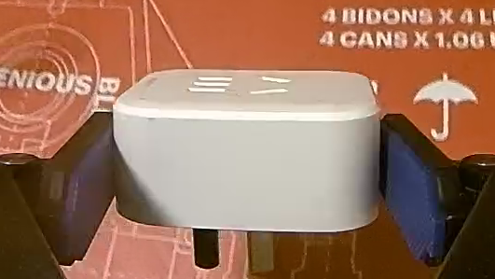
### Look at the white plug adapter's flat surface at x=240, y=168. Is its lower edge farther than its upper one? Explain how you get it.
Normal (right, down, forward): x=-0.14, y=0.36, z=-0.92
Result: yes

